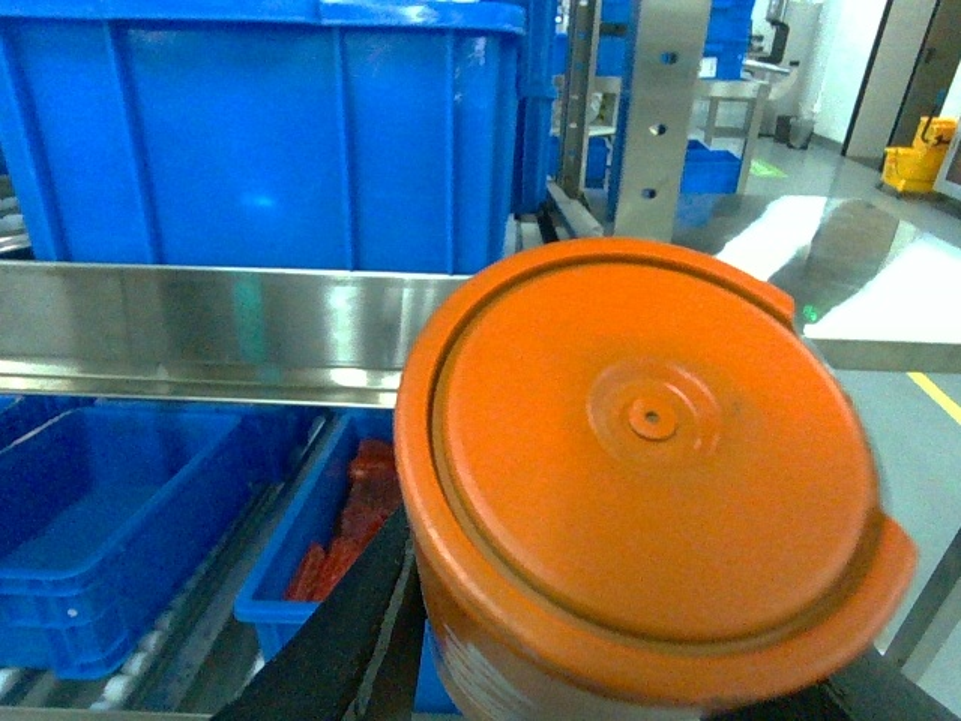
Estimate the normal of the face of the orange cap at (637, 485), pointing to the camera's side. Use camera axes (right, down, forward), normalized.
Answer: x=0.02, y=-0.17, z=-0.99
